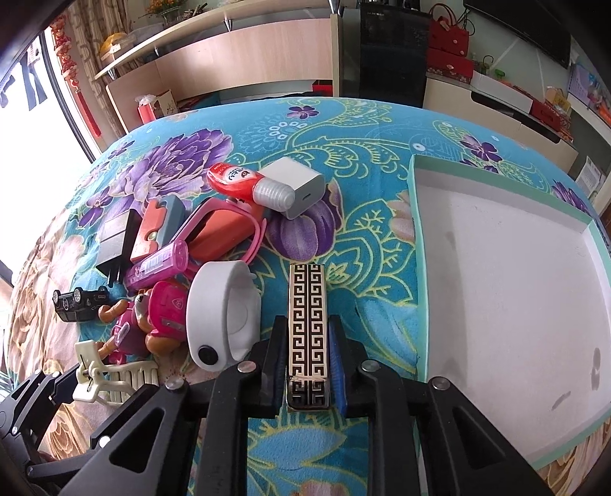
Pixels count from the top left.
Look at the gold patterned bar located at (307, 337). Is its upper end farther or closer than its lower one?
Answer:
farther
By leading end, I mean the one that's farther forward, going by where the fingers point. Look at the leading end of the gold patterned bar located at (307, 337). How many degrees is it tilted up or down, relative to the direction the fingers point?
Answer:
42° up
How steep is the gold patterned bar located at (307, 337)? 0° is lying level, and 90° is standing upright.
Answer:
2°
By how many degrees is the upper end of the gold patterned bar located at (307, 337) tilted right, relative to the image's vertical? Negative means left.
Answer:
-2
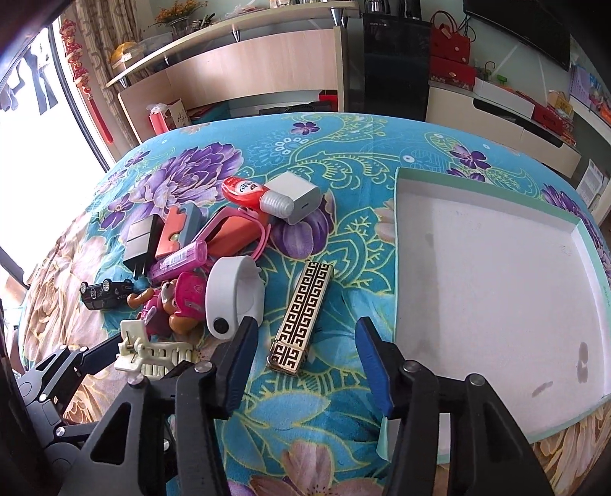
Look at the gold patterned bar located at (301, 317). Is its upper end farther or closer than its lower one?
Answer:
farther
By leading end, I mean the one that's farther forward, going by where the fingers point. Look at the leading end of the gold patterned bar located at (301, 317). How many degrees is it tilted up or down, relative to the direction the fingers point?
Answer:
40° up
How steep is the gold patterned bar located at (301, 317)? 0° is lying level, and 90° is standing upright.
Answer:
3°
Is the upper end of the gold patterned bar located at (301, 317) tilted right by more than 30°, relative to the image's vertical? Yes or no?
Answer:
no
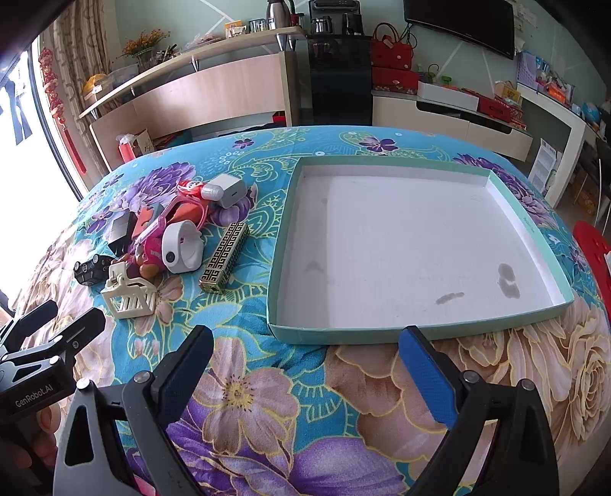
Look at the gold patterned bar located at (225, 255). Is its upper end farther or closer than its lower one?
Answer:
farther
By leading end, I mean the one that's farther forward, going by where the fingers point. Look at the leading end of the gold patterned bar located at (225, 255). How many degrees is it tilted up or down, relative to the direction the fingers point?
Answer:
35° up
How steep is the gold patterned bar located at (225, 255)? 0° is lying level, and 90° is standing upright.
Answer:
2°
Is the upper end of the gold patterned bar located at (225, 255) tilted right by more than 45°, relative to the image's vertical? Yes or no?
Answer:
no
